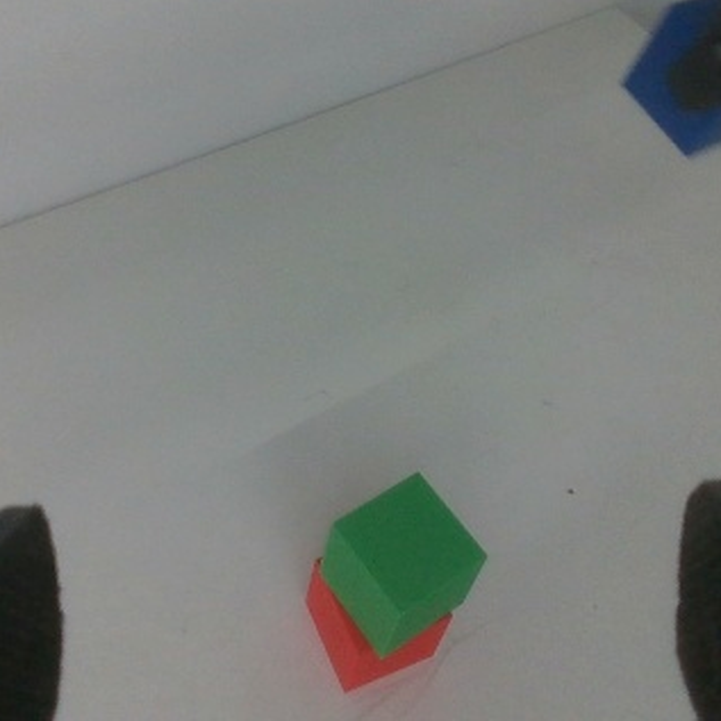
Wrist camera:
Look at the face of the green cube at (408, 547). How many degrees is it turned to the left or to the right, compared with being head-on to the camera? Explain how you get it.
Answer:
Normal (right, down, forward): x=0.06, y=-0.52, z=-0.85
Result: 6 deg right
